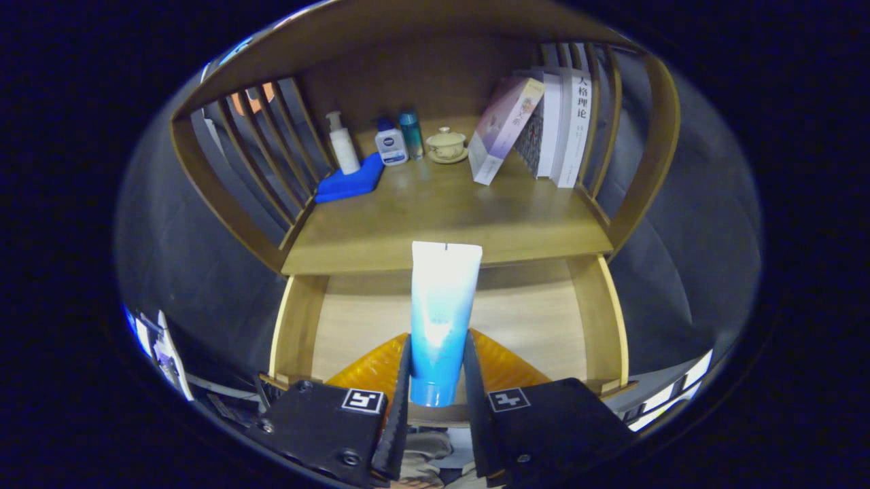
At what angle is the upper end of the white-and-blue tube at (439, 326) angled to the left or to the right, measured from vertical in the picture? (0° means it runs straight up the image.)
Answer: right by 5°
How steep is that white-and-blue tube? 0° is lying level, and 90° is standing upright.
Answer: 34°
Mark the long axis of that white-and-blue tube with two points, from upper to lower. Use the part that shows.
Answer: (446, 243) and (432, 406)
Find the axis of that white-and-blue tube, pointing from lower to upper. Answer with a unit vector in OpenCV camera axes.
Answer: (0.07, -1.00, 0.03)
